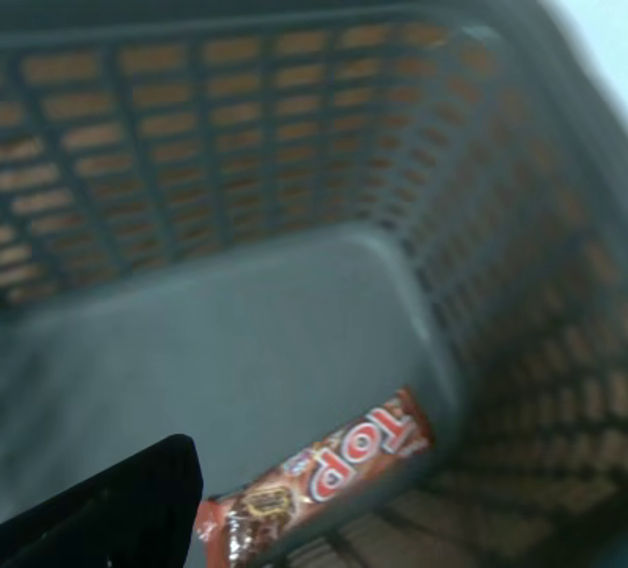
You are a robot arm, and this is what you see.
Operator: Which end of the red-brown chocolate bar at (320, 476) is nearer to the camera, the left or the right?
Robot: Left.
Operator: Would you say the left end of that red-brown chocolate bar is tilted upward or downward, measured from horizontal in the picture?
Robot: Down.
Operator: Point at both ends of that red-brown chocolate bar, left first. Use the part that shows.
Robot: (201, 552) and (421, 411)
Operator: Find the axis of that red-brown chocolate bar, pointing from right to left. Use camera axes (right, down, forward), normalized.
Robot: [-0.87, 0.40, -0.29]
